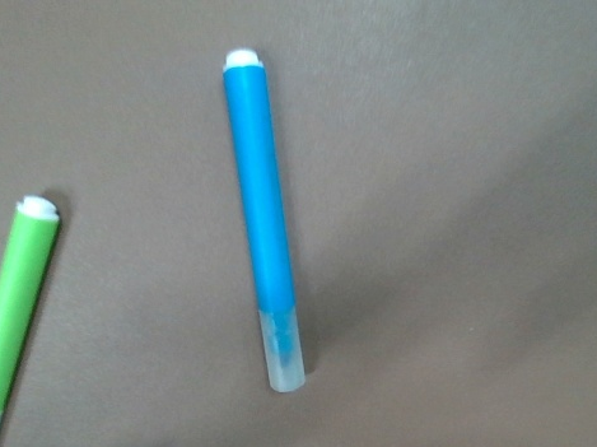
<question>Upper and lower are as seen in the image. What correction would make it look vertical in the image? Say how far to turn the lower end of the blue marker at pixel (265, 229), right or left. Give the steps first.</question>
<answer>Ends: lower (288, 391); upper (240, 49)
Result: Turn it 8 degrees left.</answer>
